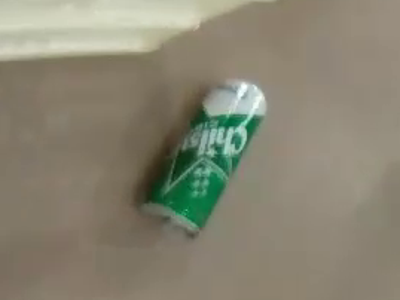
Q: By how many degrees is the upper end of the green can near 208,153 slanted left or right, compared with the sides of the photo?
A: right by 28°
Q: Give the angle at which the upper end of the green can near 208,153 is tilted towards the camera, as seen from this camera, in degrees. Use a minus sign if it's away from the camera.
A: -21
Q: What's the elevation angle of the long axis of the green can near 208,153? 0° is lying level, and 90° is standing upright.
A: 0°
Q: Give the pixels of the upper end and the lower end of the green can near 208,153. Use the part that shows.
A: 248,81 and 171,225
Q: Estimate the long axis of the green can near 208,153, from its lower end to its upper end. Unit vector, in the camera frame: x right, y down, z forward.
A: x=0.45, y=-0.83, z=0.34
